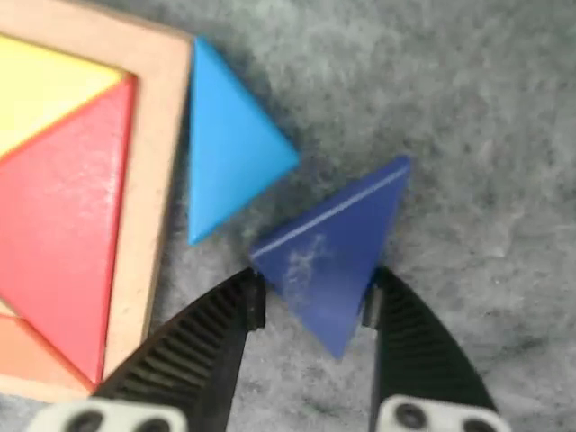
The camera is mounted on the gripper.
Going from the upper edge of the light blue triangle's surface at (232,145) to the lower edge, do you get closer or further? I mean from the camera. further
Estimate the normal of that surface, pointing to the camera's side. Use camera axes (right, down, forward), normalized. [0.02, 0.43, -0.90]
